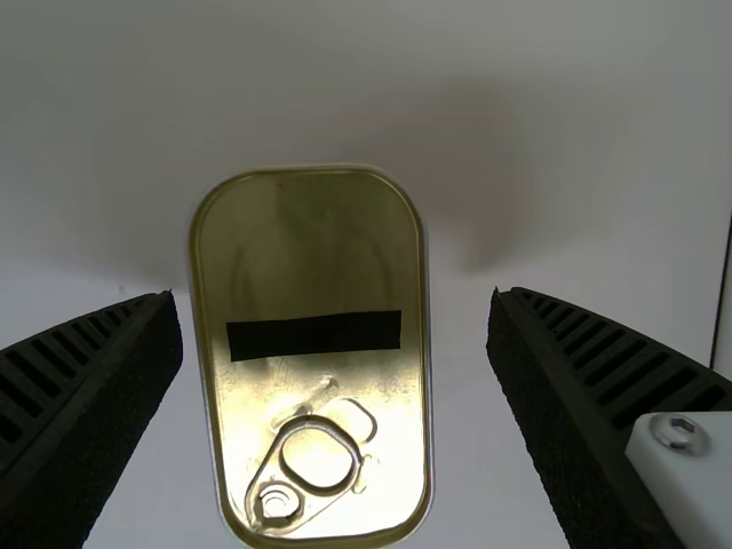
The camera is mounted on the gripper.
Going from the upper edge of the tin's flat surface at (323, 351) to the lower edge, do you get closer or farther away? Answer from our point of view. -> Farther away.
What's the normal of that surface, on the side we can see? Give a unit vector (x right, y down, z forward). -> [0.04, 0.16, -0.99]
